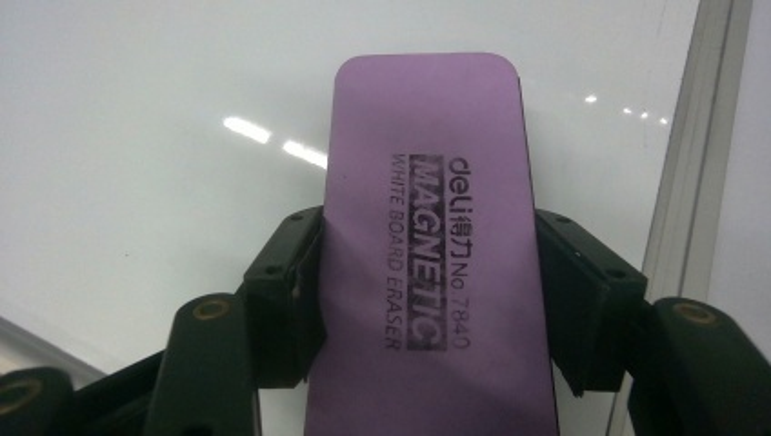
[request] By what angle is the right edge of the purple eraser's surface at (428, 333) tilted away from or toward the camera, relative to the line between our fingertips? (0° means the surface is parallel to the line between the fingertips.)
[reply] 4° toward
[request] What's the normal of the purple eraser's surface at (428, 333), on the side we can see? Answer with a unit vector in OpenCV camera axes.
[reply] [-0.07, -0.28, -0.96]
